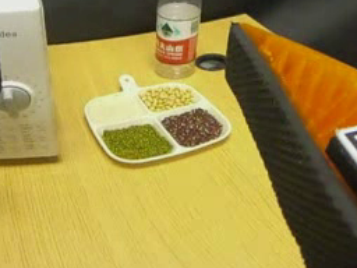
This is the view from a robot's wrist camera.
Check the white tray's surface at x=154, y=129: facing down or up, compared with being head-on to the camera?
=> up
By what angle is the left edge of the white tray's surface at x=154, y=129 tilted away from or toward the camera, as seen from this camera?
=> 3 deg toward
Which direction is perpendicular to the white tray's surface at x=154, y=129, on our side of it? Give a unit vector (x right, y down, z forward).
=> (0.06, -0.69, -0.72)
